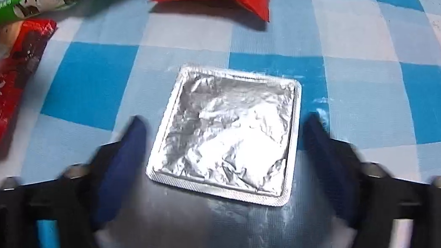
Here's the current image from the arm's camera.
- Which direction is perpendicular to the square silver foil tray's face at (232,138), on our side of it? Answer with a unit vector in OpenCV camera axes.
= [-0.06, -0.34, -0.94]
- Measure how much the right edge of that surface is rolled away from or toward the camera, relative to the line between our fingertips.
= toward the camera by 3 deg
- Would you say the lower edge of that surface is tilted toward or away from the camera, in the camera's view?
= toward the camera
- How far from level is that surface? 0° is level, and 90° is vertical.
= 2 deg
